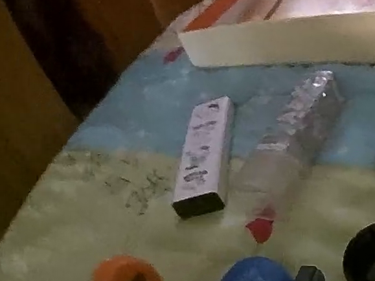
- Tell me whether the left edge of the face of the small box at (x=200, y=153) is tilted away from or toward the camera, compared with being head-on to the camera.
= away
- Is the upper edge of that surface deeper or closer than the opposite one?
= deeper
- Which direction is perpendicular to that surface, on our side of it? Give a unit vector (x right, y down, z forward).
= [-0.46, -0.71, -0.53]
